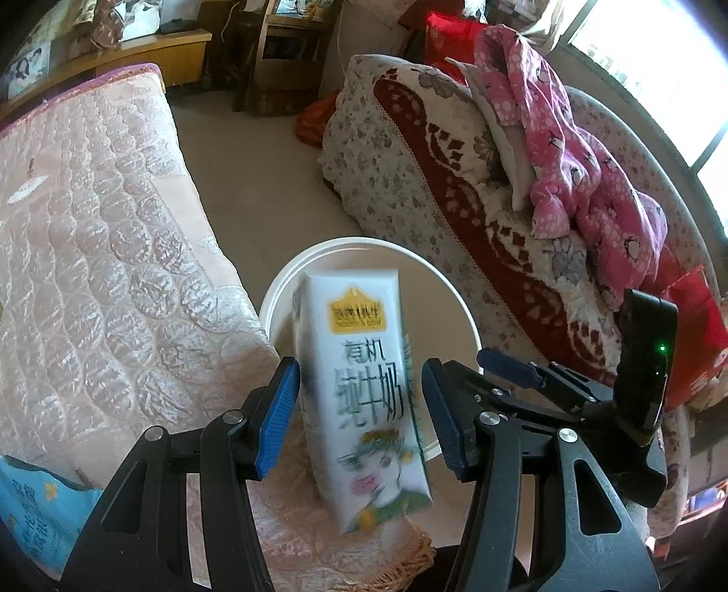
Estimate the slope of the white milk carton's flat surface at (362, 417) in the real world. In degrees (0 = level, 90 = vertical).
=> 19 degrees
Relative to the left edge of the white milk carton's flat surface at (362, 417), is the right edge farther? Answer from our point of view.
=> yes
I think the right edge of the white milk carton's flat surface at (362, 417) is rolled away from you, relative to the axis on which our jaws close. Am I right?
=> yes
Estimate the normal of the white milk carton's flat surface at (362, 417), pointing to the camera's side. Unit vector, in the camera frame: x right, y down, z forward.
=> [0.21, -0.27, -0.94]
